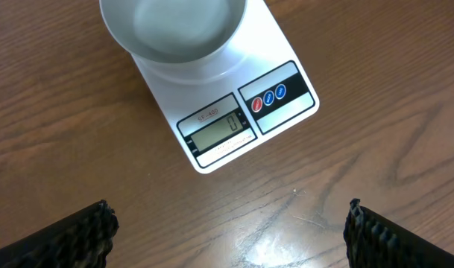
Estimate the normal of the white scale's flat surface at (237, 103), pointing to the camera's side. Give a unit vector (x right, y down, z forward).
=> x=0.05, y=0.00, z=-1.00
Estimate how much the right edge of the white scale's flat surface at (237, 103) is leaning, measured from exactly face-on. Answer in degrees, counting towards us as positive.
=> -6
